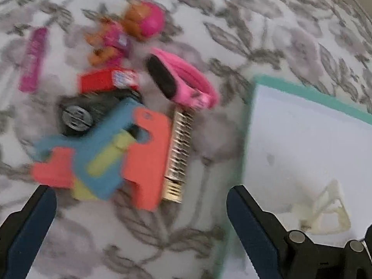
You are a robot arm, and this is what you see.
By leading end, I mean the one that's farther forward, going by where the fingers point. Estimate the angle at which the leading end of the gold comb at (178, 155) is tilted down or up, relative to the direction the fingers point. Up by 54°.
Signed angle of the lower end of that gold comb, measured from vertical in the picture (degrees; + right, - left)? -9
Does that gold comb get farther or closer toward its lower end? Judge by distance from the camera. Closer.
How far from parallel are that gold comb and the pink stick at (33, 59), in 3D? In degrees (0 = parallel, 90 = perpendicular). 14°.
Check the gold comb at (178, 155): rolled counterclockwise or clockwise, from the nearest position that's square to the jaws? Clockwise.
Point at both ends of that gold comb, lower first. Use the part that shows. (170, 201) and (185, 109)
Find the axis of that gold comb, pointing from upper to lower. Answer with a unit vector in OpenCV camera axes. x=-0.13, y=0.94, z=-0.31
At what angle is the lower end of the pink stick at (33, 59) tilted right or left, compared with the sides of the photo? Left by 12°.
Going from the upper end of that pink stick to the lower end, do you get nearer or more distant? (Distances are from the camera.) Nearer.
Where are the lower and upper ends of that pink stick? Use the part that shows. (27, 93) and (41, 26)
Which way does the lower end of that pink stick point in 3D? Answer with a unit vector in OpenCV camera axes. x=0.11, y=0.96, z=-0.26
